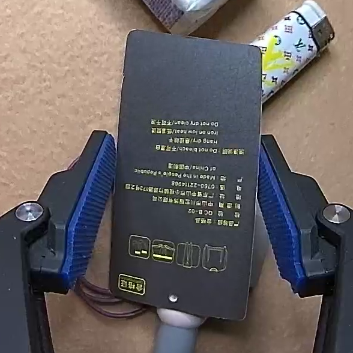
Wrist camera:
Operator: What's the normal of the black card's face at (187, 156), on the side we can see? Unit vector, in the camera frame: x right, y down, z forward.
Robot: (-0.19, 0.02, -0.98)
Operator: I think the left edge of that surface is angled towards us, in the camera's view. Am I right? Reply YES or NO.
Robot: NO
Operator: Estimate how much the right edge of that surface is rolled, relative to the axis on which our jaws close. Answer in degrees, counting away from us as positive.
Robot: -11
